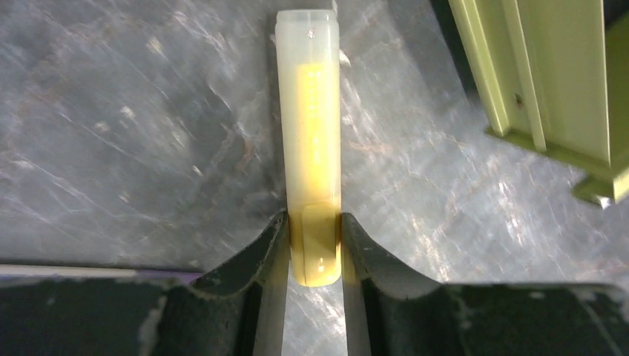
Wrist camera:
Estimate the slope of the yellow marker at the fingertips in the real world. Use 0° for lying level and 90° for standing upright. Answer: 2°
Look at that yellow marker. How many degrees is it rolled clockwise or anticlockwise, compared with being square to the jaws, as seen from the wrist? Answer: Anticlockwise by 1°
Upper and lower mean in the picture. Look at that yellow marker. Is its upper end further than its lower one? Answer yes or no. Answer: No
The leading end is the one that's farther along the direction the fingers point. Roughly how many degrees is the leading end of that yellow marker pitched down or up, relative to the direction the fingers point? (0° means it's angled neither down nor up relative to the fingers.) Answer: Up by 59°
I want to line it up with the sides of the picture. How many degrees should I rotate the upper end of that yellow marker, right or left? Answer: Turn it right by 2°
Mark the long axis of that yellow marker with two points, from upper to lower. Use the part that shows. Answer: [306, 10] and [316, 285]
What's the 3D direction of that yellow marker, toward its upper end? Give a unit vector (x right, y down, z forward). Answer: x=-0.03, y=-0.94, z=-0.34
